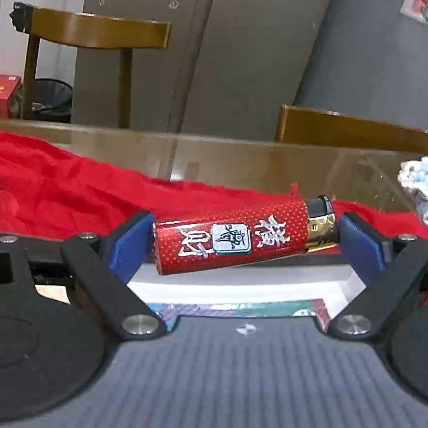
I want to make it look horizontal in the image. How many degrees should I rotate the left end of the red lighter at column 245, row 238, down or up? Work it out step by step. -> Ends: left column 154, row 249; right column 336, row 222
Result: turn it up by 9°
